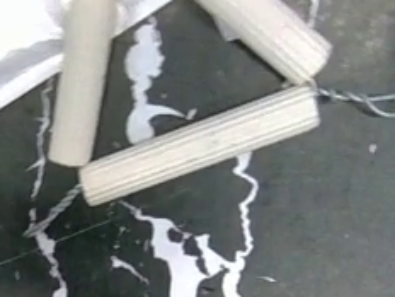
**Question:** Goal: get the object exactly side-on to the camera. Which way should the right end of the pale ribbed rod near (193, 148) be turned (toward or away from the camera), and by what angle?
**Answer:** turn it 2° away from the camera

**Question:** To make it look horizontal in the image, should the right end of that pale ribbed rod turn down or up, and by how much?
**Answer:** turn it 20° down

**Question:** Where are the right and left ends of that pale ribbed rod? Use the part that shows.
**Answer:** (317, 103) and (81, 187)

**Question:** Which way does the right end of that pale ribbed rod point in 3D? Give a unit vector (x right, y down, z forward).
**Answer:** (0.95, -0.31, -0.02)

